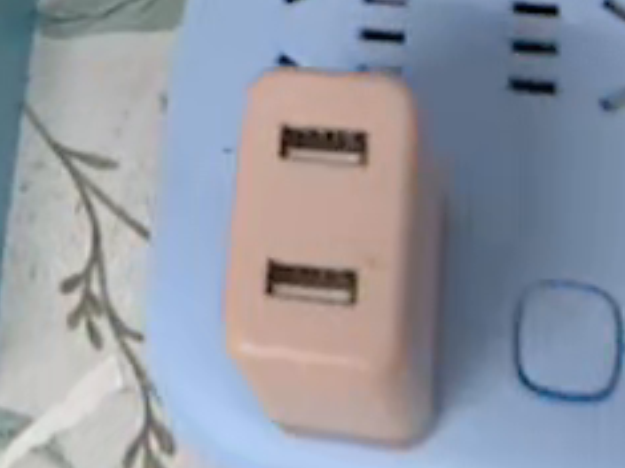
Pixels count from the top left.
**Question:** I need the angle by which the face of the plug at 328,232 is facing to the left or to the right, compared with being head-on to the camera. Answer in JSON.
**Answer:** {"direction": "left", "degrees": 9}

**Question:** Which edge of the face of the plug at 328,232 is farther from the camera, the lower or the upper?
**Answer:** the upper edge

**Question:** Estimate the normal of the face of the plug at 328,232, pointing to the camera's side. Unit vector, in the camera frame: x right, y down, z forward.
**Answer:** (-0.17, -0.26, -0.95)

